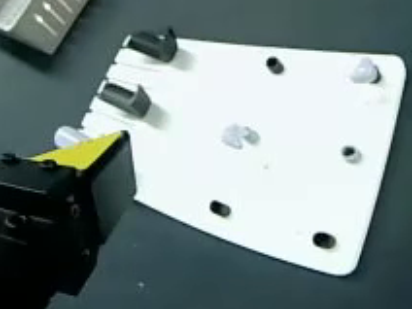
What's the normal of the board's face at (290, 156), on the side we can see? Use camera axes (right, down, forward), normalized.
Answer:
[-0.53, -0.33, -0.78]
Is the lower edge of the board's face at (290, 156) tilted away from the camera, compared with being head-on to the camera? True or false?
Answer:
False.
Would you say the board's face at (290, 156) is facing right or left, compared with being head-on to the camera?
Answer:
Left.
